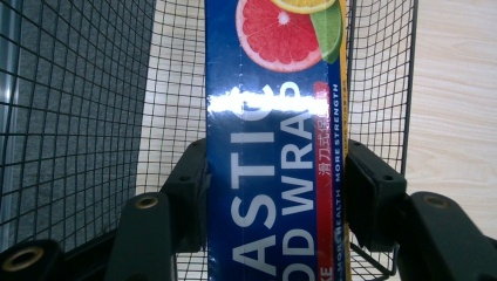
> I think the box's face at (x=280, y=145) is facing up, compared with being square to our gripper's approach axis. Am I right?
yes
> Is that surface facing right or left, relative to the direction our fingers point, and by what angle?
left by 4°
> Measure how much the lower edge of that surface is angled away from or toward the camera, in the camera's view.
0°
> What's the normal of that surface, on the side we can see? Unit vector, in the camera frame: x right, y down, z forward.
[-0.06, -0.03, -1.00]
